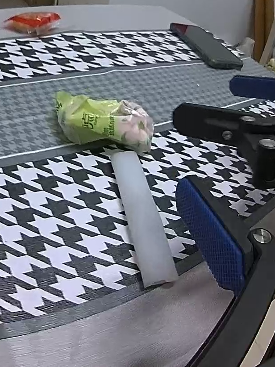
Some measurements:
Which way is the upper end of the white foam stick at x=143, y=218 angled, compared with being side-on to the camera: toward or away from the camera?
Away from the camera

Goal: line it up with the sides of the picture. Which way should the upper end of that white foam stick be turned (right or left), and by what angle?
Turn it right by 16°

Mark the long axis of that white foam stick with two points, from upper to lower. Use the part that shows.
x=122, y=151 and x=161, y=285

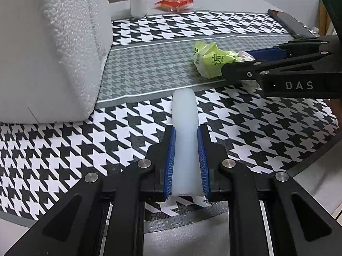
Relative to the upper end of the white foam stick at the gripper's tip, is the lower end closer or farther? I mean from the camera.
Closer

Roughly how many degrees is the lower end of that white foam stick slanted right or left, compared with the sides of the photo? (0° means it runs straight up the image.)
Right by 2°

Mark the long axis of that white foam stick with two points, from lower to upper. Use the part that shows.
x=187, y=196 and x=184, y=88

